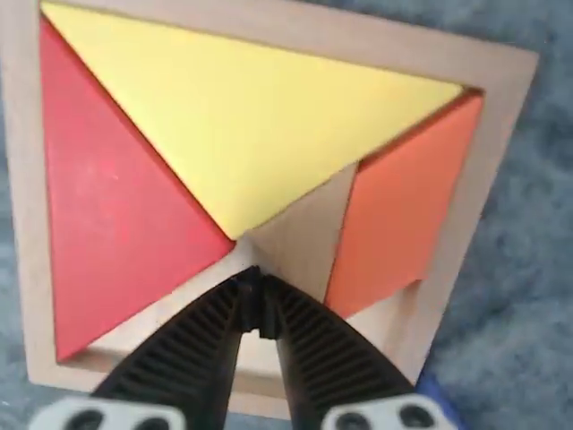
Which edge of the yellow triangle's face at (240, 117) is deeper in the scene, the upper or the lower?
The lower edge.

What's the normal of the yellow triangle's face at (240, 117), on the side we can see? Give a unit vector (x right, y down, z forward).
[0.00, 0.39, -0.92]

